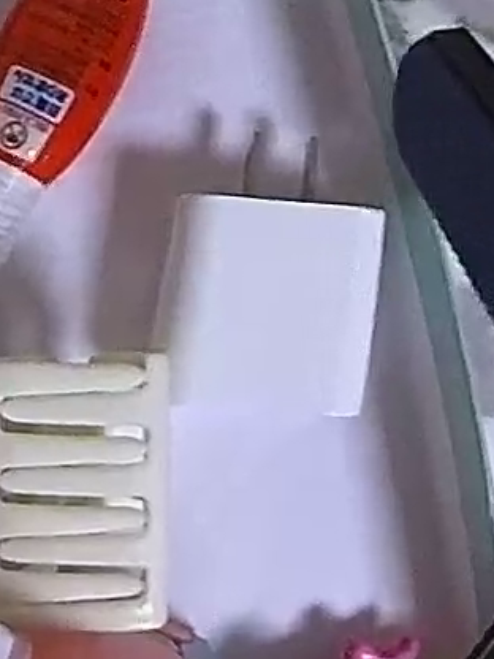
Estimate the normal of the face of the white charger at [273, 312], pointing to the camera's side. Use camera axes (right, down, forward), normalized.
[0.22, 0.03, -0.98]

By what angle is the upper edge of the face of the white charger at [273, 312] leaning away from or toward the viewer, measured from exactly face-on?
1° toward the viewer

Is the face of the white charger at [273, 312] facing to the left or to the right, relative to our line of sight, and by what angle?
14° to the right

